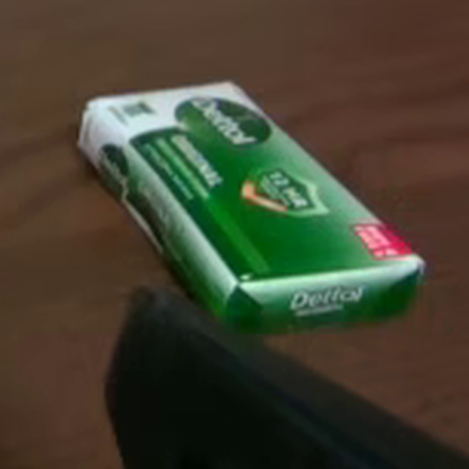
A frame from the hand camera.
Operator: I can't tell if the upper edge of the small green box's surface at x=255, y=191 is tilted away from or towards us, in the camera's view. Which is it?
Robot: Away from us
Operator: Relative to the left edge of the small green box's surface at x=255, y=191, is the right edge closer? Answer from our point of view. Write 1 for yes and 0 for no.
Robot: 0
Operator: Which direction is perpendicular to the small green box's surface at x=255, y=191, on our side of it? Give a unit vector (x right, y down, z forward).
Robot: [0.22, -0.69, -0.69]
